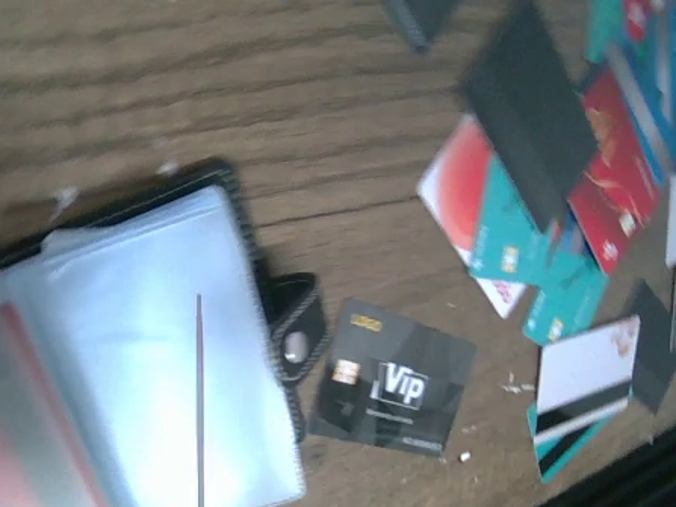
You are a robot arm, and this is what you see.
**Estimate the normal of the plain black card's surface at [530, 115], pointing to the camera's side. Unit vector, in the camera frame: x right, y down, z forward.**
x=0.65, y=0.05, z=-0.76

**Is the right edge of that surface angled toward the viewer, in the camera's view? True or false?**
False

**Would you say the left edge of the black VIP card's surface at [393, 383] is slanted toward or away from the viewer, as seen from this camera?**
Toward

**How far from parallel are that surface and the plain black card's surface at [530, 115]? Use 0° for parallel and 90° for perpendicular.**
2 degrees

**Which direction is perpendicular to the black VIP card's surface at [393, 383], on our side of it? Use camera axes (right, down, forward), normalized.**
x=0.67, y=0.06, z=-0.74

